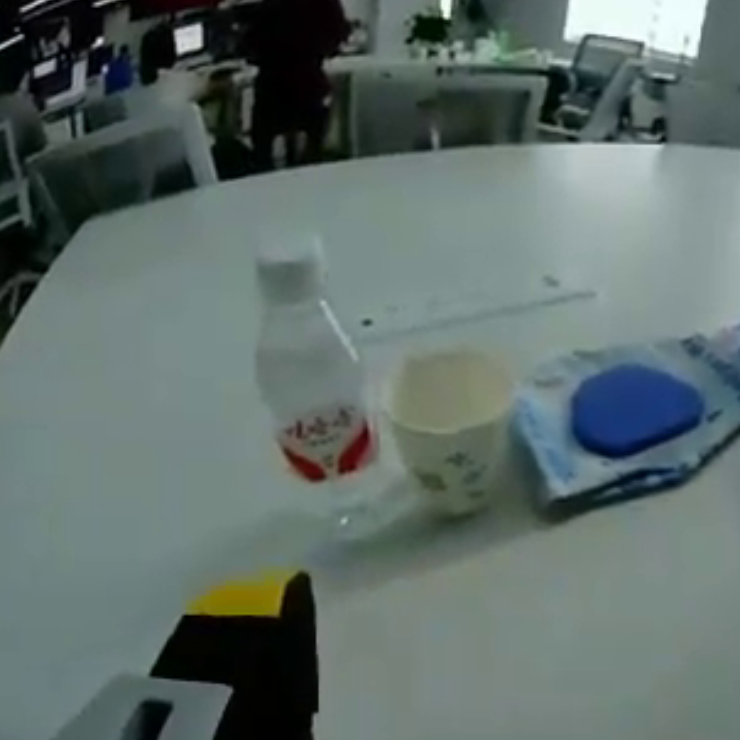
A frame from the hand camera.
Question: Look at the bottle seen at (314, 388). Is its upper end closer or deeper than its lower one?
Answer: Closer

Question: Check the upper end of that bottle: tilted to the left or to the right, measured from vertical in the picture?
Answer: To the left

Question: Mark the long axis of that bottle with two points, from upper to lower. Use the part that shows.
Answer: (282, 240) and (364, 531)

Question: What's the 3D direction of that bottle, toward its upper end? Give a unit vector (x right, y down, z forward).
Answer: x=-0.20, y=-0.88, z=-0.43

